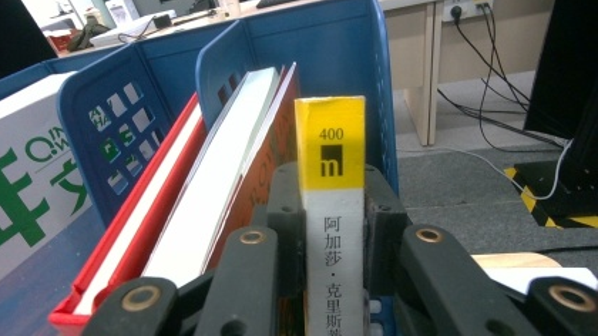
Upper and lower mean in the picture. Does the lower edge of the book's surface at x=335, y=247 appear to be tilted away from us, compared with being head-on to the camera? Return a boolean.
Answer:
True
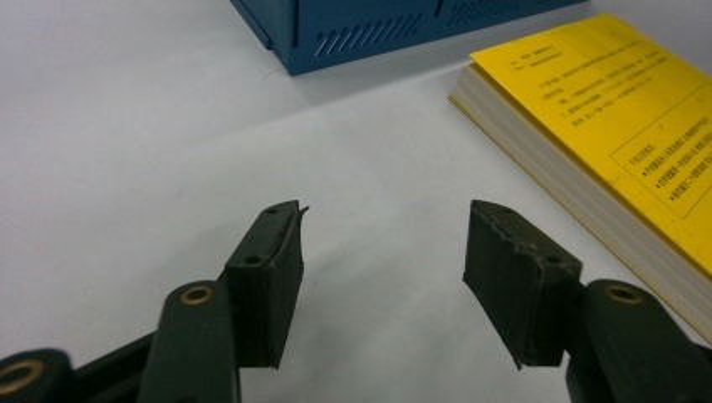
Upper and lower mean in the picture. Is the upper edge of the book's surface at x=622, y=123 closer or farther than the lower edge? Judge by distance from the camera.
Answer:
Farther
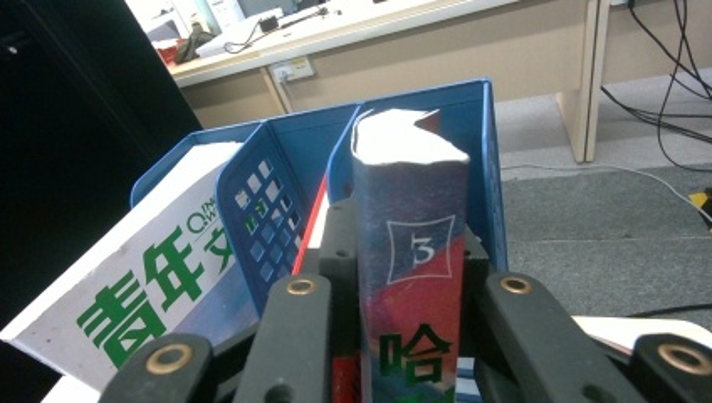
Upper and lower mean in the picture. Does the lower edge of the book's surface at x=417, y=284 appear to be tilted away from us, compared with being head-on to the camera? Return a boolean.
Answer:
True
